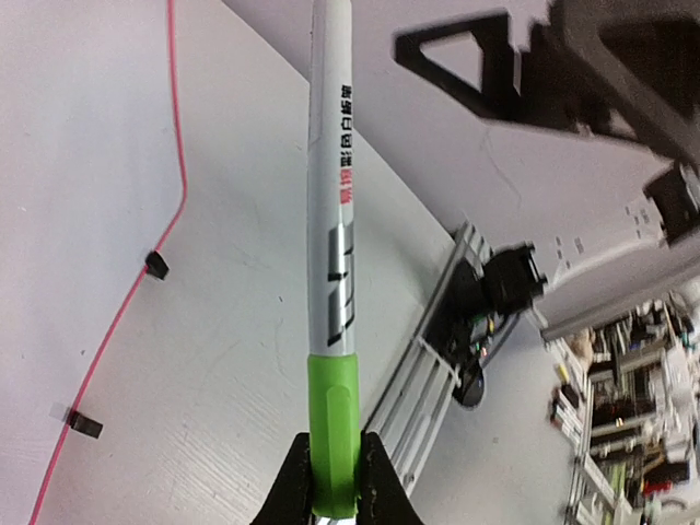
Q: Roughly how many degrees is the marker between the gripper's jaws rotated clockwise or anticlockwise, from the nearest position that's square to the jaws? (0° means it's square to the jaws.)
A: 1° anticlockwise.
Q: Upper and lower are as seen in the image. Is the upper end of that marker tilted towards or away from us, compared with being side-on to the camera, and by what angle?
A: 7° away.
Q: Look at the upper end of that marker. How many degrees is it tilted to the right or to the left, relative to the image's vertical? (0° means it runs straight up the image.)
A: 1° left.
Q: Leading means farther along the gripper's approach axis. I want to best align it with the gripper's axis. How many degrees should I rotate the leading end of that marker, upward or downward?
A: Turn it 60° down.
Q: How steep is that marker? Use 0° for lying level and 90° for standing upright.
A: 22°.
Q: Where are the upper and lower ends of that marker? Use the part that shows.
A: (329, 0) and (335, 519)
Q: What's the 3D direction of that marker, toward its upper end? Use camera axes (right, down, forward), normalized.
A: x=-0.01, y=-1.00, z=0.06
